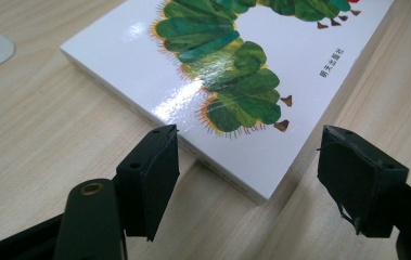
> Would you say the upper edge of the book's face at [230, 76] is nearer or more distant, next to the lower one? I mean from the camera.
more distant
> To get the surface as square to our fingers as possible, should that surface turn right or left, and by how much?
turn it 5 degrees left
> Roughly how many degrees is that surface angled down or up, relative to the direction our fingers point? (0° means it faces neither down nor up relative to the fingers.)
42 degrees up
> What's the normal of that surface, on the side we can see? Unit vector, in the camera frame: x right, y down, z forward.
(-0.02, -0.42, -0.91)
